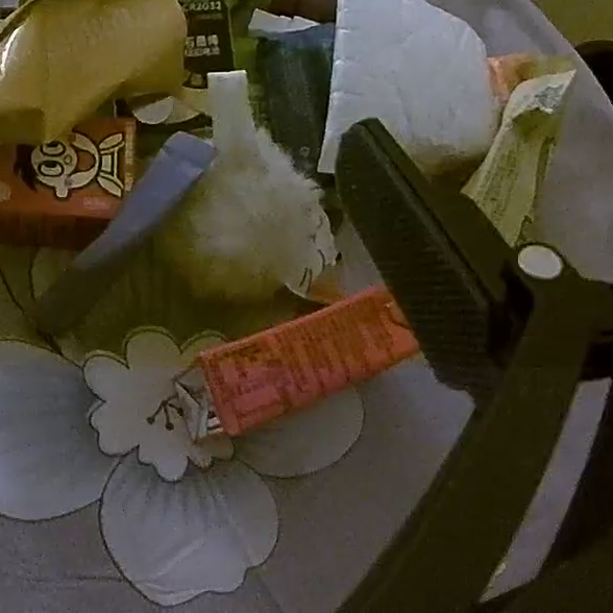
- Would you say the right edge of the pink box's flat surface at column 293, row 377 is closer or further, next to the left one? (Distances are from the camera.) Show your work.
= Normal (right, down, forward): (0.43, -0.09, -0.90)
Result: further
